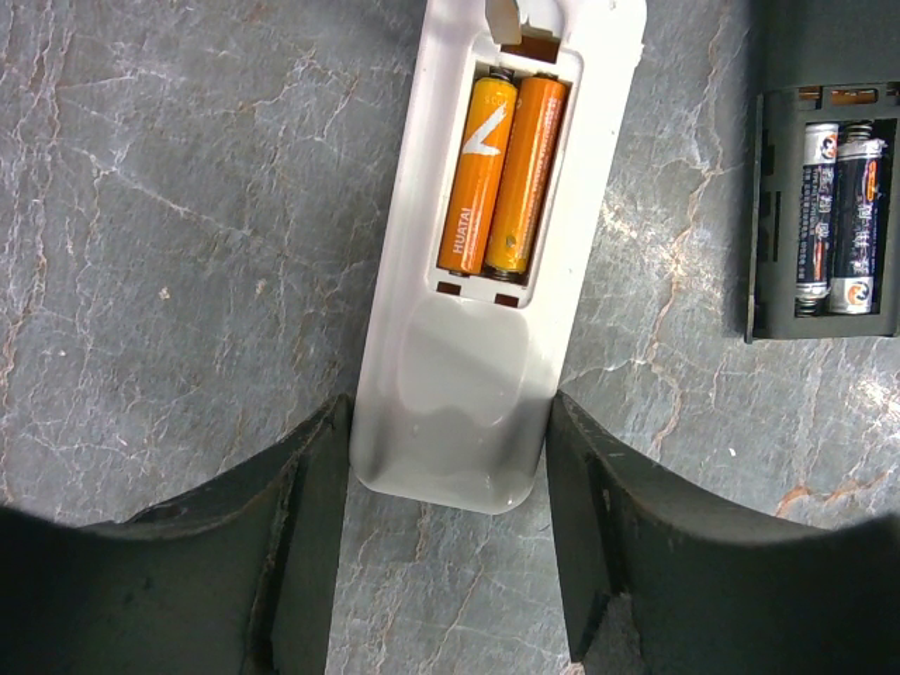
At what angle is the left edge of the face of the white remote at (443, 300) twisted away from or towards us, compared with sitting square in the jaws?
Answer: Away by 1 degree.
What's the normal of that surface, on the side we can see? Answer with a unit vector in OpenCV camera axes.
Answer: (-0.04, 0.17, -0.99)
